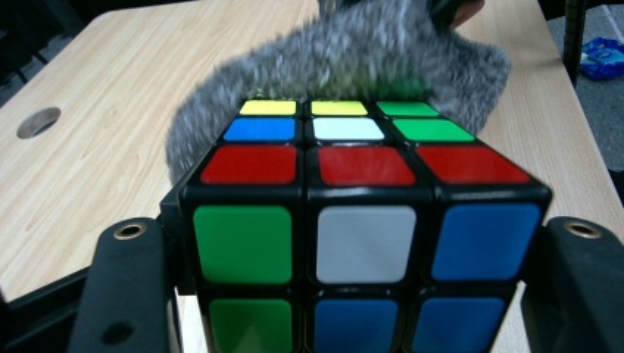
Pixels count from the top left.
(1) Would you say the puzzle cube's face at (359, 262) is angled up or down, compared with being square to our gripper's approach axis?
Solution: Down
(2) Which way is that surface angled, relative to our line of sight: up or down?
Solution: Down
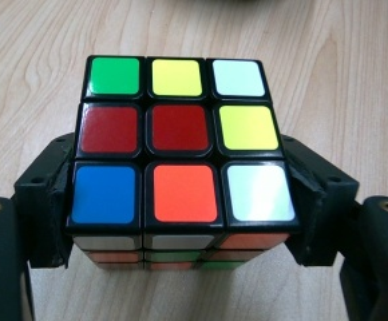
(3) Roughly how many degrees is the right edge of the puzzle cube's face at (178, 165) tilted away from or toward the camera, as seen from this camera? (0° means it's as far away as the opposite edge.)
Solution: Away by 6°
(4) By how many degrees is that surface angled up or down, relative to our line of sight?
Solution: Up by 26°
